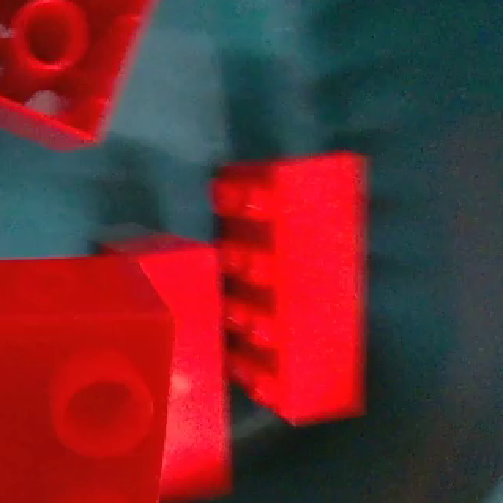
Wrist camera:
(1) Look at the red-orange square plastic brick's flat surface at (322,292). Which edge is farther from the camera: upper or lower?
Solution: The lower edge.
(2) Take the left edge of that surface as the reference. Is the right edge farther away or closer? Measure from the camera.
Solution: Farther away.
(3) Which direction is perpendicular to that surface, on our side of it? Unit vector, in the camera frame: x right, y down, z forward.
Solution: (0.45, 0.10, -0.89)
